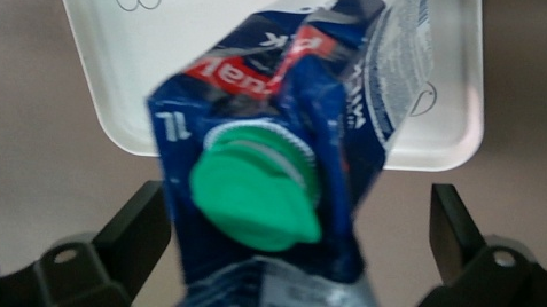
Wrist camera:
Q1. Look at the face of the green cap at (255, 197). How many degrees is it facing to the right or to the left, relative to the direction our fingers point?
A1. 15° to the left

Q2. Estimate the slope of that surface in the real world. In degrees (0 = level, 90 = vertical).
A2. 2°

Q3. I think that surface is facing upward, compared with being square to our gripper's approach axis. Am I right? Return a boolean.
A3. False

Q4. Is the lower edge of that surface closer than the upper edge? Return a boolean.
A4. False

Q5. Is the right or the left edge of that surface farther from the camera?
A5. The left edge

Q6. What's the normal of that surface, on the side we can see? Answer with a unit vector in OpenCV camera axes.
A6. [-0.35, 0.54, -0.76]

